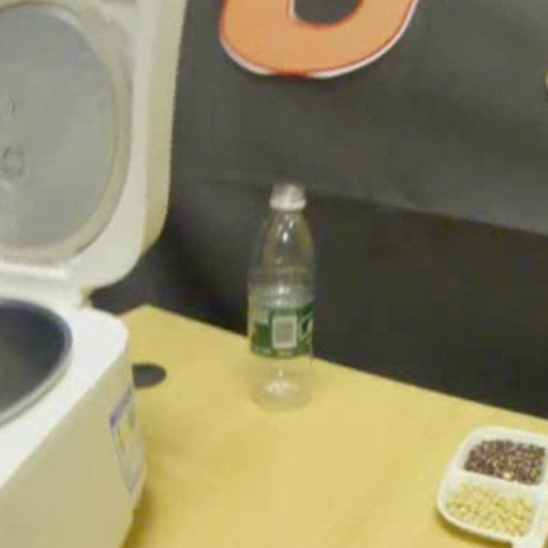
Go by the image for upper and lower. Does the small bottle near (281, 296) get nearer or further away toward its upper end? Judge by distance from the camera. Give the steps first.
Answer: Ends: upper (288, 184); lower (282, 408)
Axis, lower to upper (right, down, forward): [0.02, -0.98, -0.22]
Result: nearer
